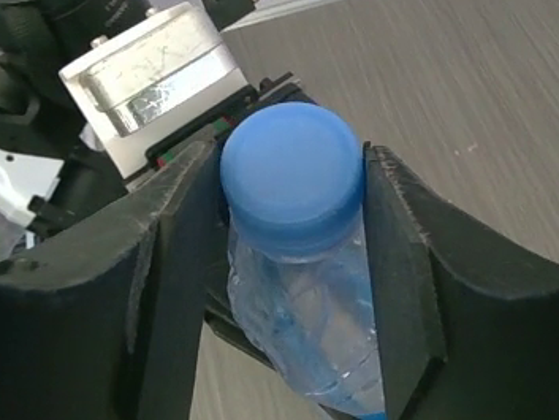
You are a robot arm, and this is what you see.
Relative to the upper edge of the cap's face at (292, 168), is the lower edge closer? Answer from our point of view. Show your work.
Normal (right, down, forward): (-0.14, -0.37, -0.92)
Result: yes
